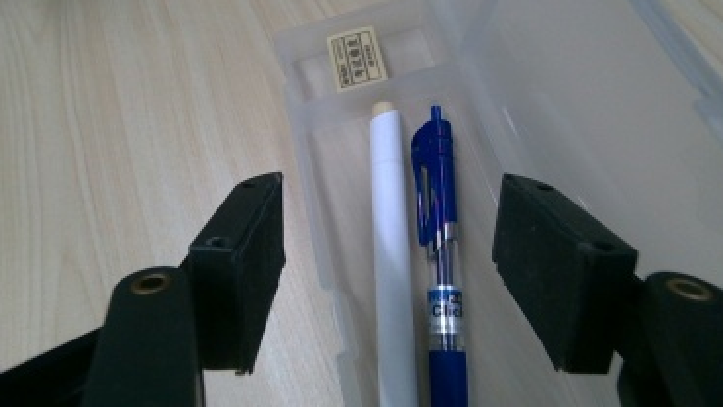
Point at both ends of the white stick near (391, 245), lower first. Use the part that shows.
(400, 406) and (382, 102)
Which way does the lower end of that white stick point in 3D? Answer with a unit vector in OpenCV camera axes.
(0.03, 0.94, -0.34)
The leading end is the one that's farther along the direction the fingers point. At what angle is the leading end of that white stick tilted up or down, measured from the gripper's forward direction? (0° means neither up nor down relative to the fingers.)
48° up
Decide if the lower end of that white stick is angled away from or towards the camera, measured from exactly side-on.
Towards
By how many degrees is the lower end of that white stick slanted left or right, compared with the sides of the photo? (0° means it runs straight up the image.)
3° right
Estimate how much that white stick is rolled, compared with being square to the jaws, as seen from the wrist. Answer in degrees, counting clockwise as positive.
-2
